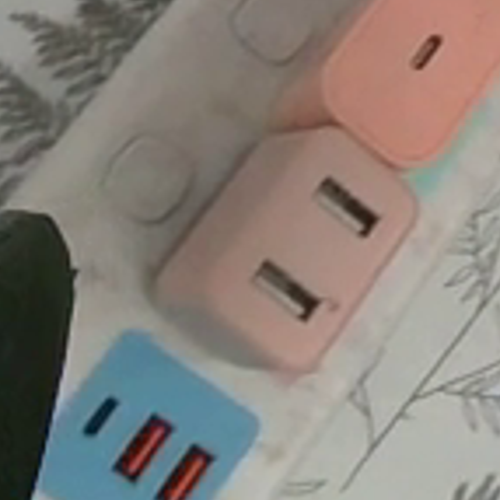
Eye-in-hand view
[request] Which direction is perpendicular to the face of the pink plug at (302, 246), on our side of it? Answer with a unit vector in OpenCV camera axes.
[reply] x=0.27, y=-0.01, z=-0.96
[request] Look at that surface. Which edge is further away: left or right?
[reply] The right edge
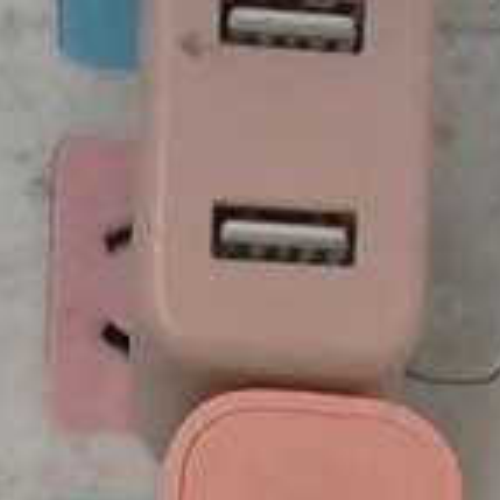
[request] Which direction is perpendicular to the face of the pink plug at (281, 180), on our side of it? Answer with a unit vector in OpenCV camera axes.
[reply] x=0.09, y=-0.32, z=-0.94
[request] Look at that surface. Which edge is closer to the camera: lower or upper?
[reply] The lower edge
